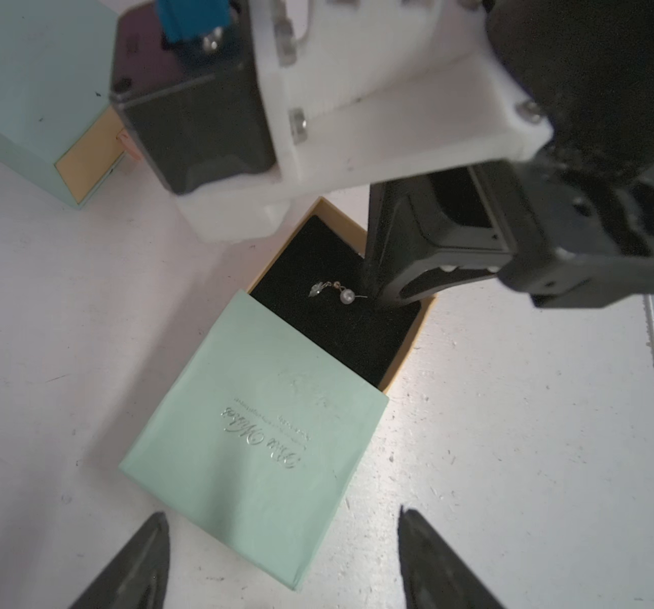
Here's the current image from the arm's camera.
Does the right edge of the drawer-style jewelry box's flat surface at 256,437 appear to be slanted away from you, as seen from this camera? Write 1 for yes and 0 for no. 1
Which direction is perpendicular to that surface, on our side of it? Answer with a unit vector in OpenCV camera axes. [0.39, -0.27, -0.88]
